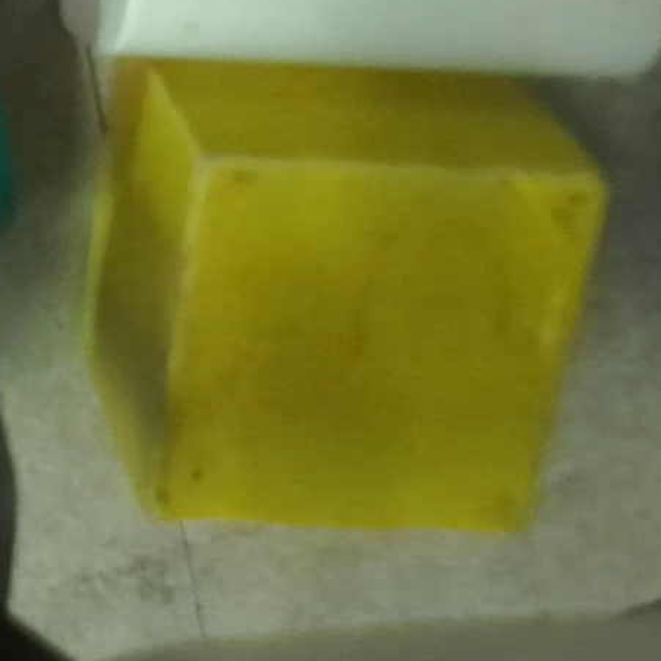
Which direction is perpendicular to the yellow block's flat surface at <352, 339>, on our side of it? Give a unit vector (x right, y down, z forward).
(0.37, 0.34, -0.86)
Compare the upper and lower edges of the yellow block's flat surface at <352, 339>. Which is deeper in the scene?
lower
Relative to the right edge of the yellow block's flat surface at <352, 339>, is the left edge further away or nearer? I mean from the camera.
nearer
